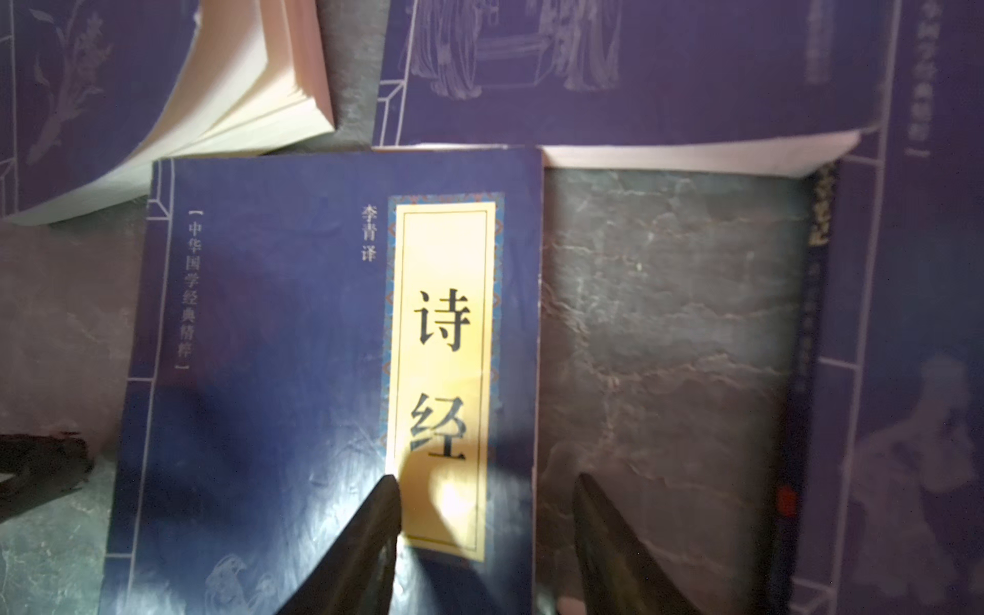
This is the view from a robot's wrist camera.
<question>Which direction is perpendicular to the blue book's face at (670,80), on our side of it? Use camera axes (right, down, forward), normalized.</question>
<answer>[-0.28, -0.03, -0.96]</answer>
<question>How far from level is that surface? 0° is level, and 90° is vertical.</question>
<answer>10°</answer>
